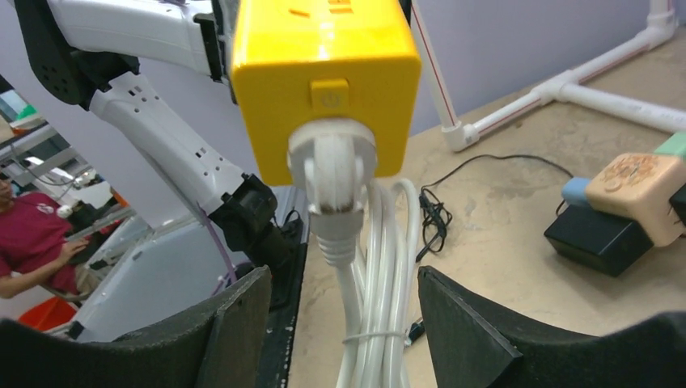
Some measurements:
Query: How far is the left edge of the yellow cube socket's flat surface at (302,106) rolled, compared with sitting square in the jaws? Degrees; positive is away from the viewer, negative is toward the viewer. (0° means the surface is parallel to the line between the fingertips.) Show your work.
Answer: Normal (right, down, forward): (0.11, 0.80, -0.59)
Line between the fingertips: (1.00, 0.00, -0.01)
Result: -7
